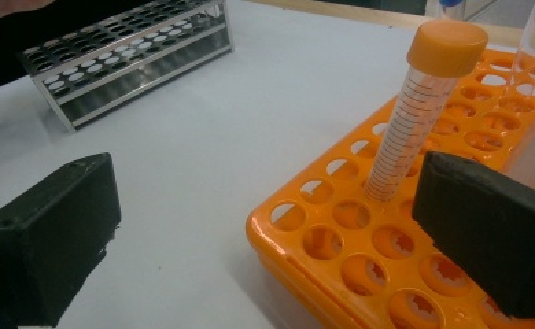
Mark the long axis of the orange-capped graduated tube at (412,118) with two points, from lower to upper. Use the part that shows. (375,199) and (457,21)
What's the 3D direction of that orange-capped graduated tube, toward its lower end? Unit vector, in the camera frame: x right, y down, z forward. x=0.02, y=0.65, z=0.76
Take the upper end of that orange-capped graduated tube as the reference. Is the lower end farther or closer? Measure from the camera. Farther
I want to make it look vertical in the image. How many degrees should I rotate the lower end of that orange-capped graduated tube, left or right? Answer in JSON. {"turn": "right", "degrees": 25}
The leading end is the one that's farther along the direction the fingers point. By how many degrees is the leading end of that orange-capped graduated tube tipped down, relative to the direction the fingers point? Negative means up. 59
